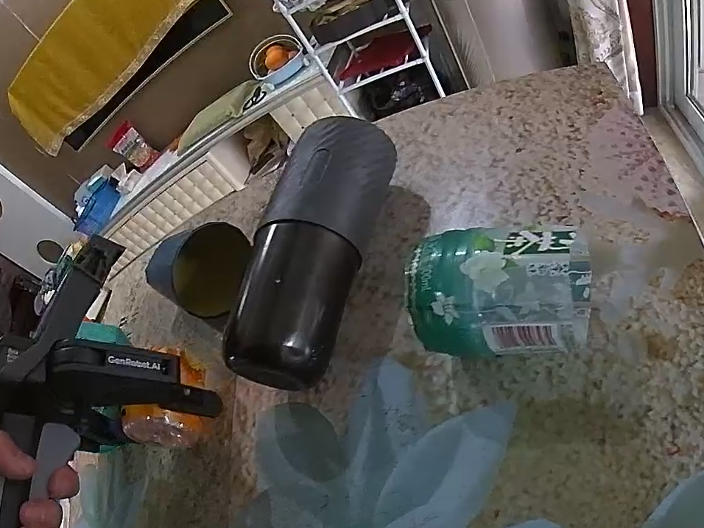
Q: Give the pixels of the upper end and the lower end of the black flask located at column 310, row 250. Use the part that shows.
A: column 361, row 119 and column 272, row 386
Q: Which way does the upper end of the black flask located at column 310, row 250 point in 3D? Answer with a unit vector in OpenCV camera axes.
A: x=0.24, y=-0.88, z=0.40
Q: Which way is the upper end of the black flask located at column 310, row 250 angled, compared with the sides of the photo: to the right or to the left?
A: To the right
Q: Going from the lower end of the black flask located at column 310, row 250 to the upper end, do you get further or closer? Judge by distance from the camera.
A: Further
